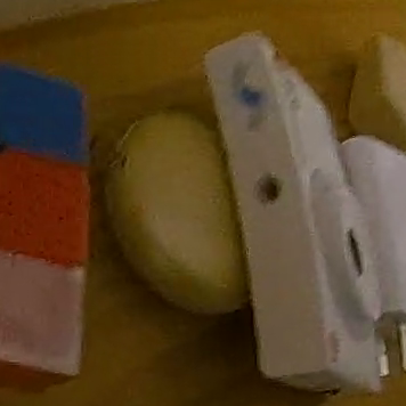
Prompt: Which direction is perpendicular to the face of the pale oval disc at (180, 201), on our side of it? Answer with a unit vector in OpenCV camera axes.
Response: x=0.46, y=-0.38, z=-0.81

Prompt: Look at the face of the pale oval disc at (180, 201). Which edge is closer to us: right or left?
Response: the left edge

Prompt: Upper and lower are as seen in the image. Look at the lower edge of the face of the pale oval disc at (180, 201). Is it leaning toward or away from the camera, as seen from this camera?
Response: toward the camera

